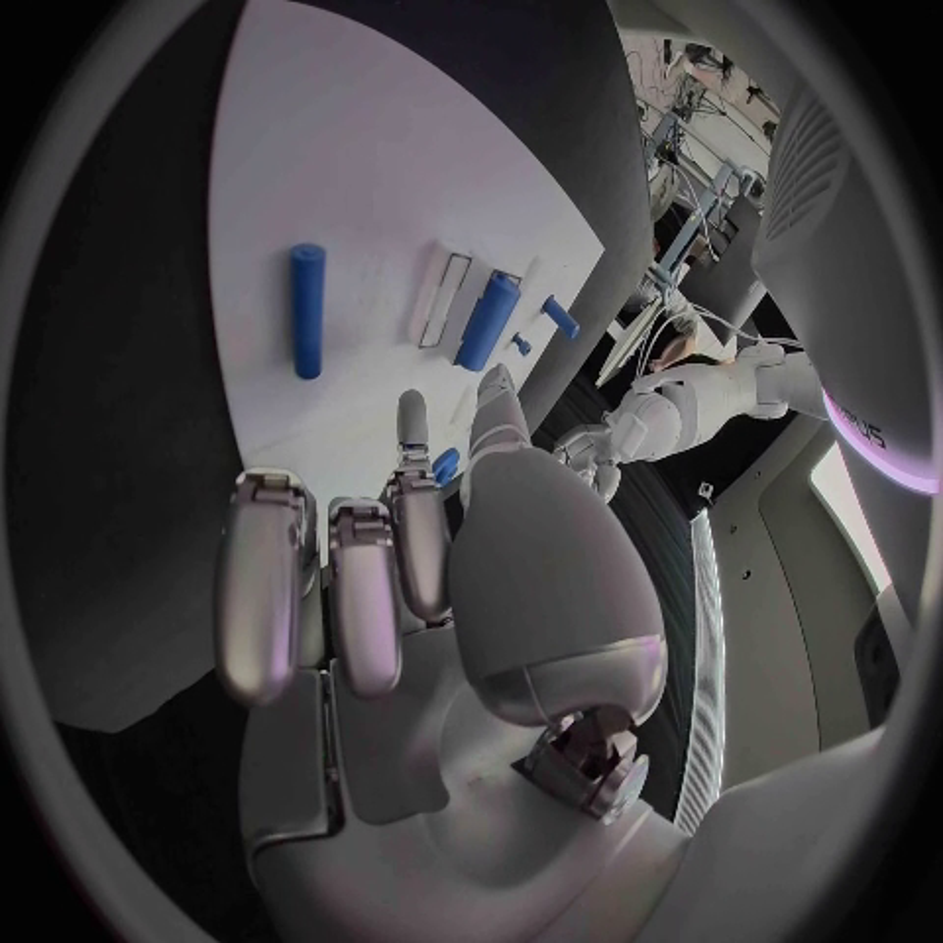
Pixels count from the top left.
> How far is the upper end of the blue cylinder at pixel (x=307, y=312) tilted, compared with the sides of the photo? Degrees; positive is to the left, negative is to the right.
1
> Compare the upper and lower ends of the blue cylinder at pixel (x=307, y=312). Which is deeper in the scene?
The lower end.
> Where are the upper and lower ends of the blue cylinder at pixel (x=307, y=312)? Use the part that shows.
(x=308, y=244) and (x=310, y=378)
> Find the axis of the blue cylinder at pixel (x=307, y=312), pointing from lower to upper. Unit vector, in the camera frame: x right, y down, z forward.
x=0.37, y=-0.56, z=-0.74
